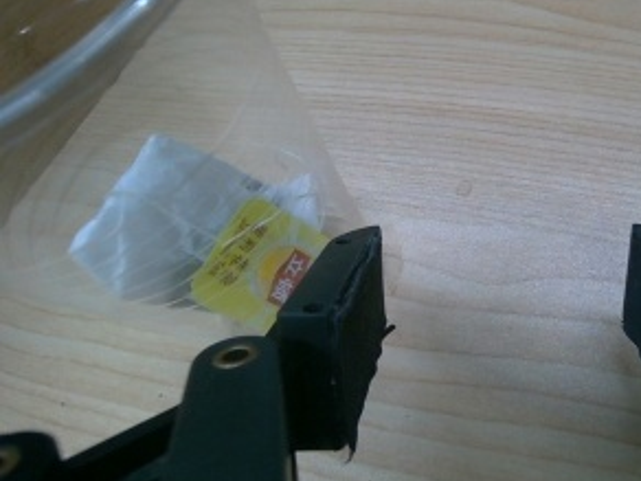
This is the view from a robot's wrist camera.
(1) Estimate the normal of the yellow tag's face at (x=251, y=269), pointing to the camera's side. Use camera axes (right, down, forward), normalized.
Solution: x=0.34, y=0.04, z=-0.94
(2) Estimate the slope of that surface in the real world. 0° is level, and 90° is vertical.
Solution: 54°.
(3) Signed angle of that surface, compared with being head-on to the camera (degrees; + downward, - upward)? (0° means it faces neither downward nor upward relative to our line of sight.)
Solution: 5
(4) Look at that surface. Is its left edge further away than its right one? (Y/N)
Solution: N
